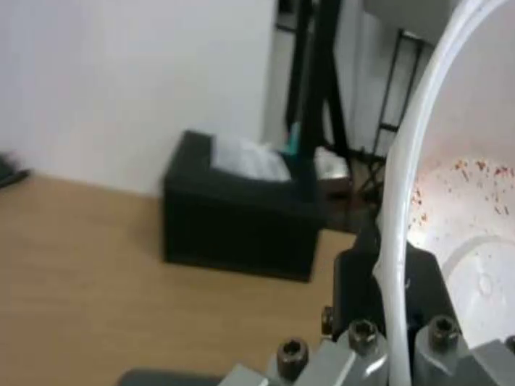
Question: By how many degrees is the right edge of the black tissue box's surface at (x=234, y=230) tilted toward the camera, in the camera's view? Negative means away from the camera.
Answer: 8

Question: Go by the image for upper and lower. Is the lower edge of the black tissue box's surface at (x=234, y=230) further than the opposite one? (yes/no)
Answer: Yes.

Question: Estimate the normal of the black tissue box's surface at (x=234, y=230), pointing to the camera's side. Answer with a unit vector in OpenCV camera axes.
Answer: (-0.06, 0.46, -0.88)

